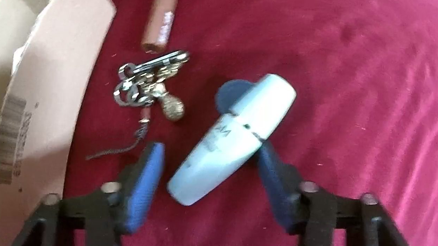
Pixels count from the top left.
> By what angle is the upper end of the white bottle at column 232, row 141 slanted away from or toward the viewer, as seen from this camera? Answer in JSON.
{"direction": "toward", "degrees": 2}
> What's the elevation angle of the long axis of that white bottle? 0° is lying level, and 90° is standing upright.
5°
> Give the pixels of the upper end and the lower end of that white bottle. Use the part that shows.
column 284, row 79 and column 176, row 200
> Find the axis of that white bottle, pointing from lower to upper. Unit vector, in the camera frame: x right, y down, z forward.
[0.67, -0.75, 0.00]
